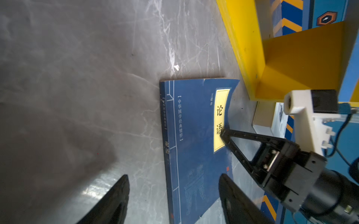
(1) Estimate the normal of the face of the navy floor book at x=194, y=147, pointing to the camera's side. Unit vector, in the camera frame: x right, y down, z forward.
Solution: [0.67, 0.14, -0.73]
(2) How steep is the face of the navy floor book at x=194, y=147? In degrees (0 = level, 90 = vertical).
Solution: 2°
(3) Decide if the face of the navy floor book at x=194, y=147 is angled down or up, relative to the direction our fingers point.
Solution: up
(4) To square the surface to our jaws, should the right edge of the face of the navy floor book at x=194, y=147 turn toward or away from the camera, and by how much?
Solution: turn it 40° toward the camera
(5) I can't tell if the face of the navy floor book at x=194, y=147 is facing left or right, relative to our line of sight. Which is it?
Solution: right
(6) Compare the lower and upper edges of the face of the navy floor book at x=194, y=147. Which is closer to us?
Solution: the upper edge
